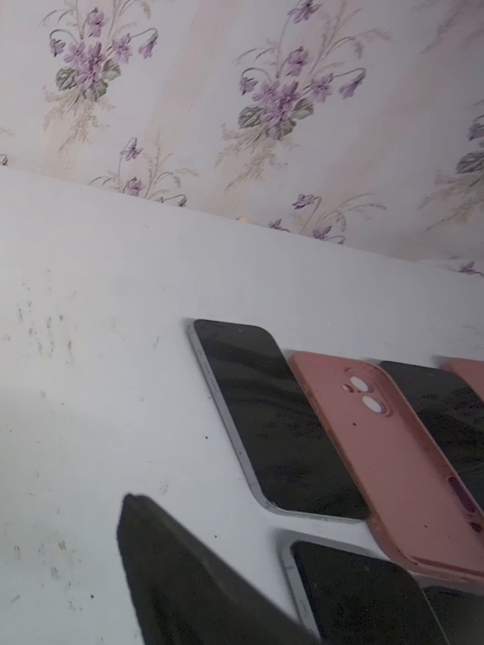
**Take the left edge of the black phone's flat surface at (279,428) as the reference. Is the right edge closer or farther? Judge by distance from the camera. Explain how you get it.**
Normal (right, down, forward): [0.55, -0.62, -0.56]
Result: farther

